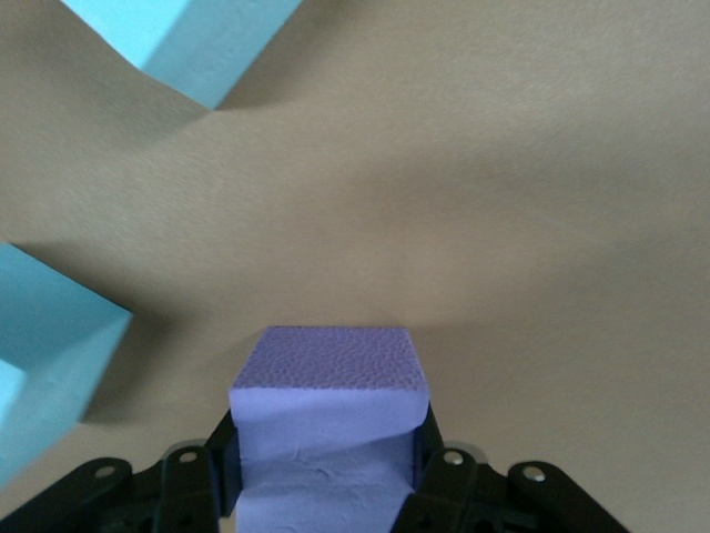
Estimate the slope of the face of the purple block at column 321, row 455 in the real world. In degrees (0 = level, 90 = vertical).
2 degrees
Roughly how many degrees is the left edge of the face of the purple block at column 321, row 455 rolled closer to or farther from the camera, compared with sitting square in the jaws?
Closer to the camera by 2 degrees
